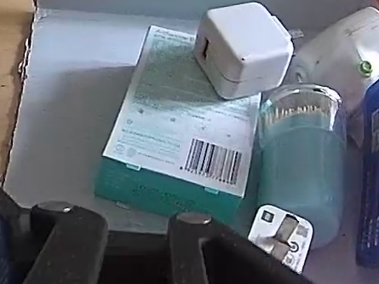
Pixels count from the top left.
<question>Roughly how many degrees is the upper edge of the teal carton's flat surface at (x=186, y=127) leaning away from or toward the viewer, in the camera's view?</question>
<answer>away from the viewer by 42 degrees</answer>
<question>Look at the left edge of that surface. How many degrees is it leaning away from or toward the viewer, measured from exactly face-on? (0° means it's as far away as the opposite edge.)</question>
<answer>toward the viewer by 15 degrees</answer>
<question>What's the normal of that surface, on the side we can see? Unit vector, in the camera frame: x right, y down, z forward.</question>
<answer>[0.21, -0.64, -0.74]</answer>
